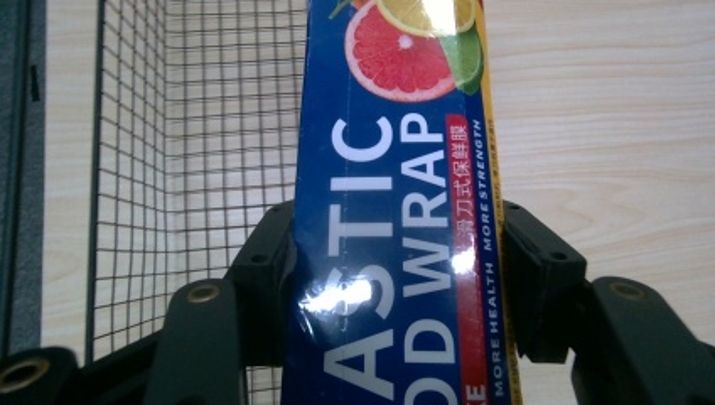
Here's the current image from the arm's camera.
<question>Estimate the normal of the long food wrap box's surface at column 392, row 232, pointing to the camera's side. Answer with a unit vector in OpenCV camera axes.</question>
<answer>x=-0.05, y=-0.30, z=-0.95</answer>
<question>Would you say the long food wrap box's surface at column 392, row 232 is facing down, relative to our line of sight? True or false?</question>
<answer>False.</answer>
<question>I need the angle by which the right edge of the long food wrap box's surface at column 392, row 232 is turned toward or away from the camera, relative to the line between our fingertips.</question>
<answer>3 degrees toward.</answer>
